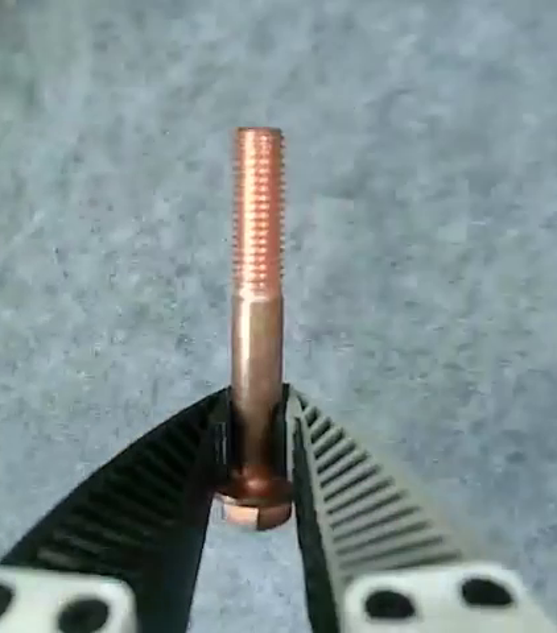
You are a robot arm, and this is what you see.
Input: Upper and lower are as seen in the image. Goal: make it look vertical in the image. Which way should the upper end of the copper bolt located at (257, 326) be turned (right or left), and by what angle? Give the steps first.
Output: Ends: upper (262, 128); lower (253, 528)
Result: Turn it 1 deg left
